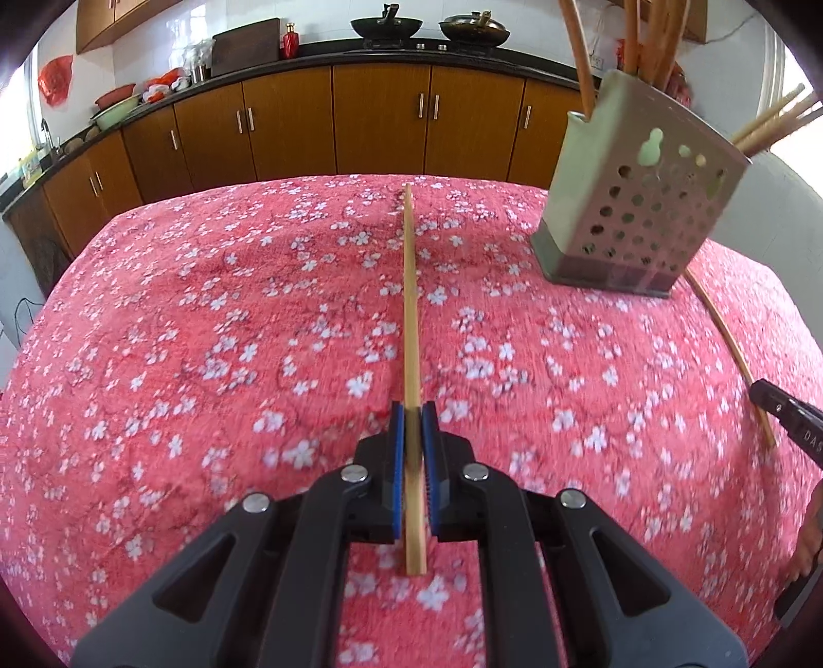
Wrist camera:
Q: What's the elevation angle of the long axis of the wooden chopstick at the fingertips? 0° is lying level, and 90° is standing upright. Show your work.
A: Ends: upper (408, 183); lower (415, 575)
Axis, lower to upper (right, down, forward): x=-0.02, y=-0.78, z=0.63
Up: x=0.06, y=-0.62, z=-0.78
Result: 0 degrees.
